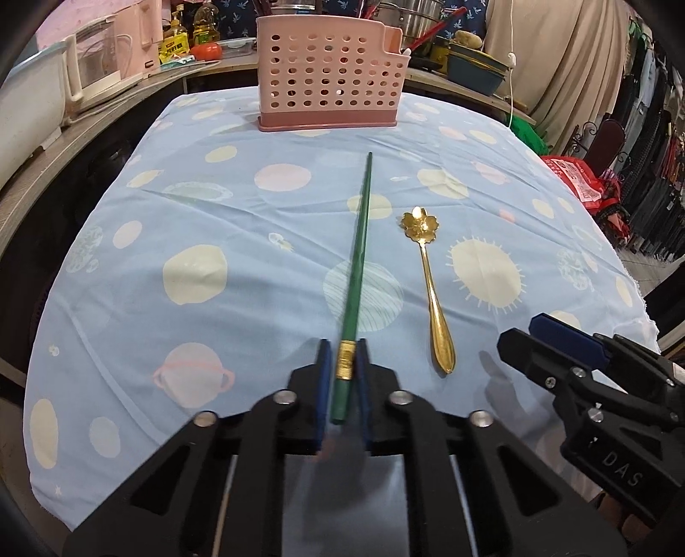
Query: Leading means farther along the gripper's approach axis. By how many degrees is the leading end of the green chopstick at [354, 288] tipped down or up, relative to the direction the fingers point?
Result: Up by 38 degrees
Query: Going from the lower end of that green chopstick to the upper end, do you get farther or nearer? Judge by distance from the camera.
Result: Farther
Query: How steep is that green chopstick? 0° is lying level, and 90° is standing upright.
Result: 1 degree
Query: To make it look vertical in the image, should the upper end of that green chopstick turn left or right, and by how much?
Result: Turn it left by 7 degrees
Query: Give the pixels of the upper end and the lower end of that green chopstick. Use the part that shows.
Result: [370, 152] and [336, 424]
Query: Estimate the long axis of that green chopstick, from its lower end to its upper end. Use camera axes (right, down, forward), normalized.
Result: [0.13, -0.79, 0.60]
